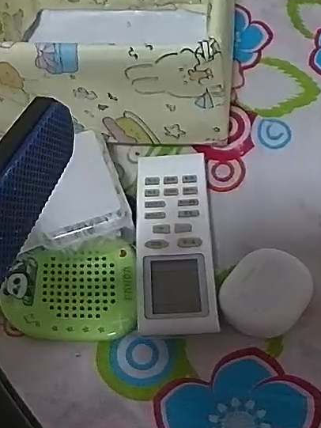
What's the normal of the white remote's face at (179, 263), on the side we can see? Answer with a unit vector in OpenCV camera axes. x=-0.19, y=-0.42, z=-0.89
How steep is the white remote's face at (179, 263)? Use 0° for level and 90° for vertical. 2°
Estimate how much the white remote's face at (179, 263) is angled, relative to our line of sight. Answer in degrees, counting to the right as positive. -10
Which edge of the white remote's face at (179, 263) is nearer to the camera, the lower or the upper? lower
